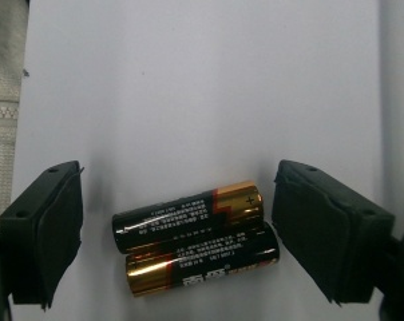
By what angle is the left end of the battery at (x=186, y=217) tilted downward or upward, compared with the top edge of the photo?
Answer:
down by 15°
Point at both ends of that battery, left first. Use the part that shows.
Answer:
(x=114, y=237) and (x=261, y=197)
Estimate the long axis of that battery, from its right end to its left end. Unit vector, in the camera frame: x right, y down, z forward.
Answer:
(-0.96, 0.28, -0.11)
